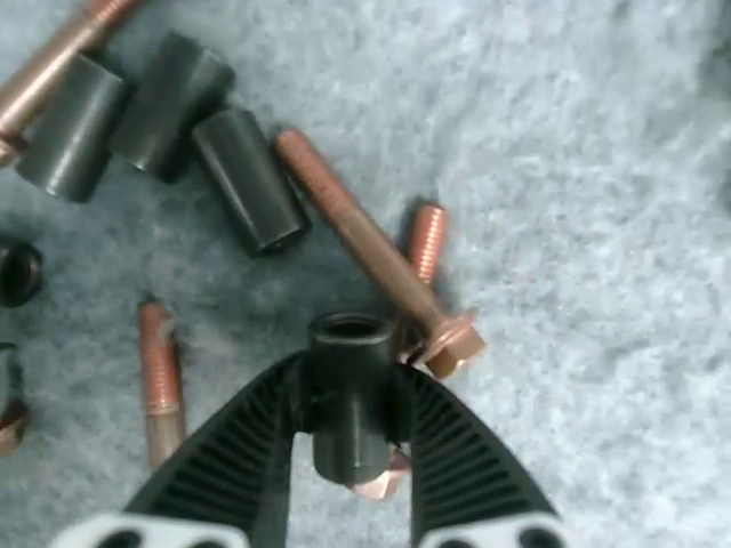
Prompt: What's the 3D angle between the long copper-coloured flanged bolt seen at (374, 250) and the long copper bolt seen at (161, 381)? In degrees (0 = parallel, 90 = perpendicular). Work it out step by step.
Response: Ends: upper (279, 134); lower (466, 362)
Axis, lower to upper (right, down, forward): (-0.62, -0.77, 0.13)
Other ends: upper (153, 300); lower (170, 466)
Other axis, lower to upper: (-0.10, -0.99, 0.00)
Result: 34°

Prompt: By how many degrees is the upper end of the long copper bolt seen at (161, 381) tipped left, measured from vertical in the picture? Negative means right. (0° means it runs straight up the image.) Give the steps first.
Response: Ends: upper (153, 300); lower (170, 466)
Result: 6

